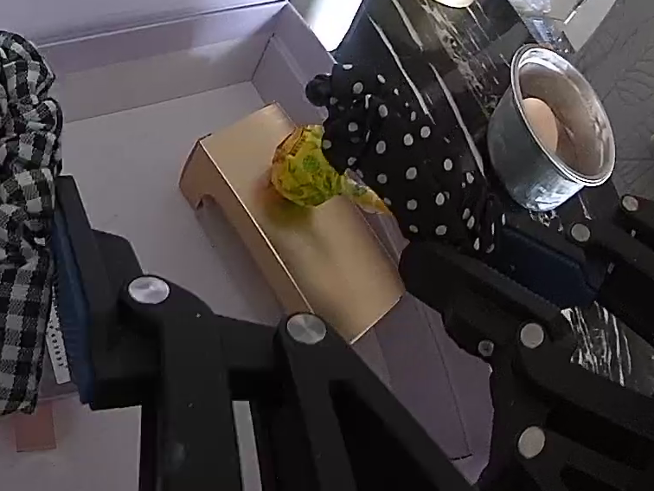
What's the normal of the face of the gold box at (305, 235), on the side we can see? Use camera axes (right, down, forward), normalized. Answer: x=0.45, y=-0.36, z=-0.82
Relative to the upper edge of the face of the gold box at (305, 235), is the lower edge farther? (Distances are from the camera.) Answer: No.
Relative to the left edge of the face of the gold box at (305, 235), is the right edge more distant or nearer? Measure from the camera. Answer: More distant.
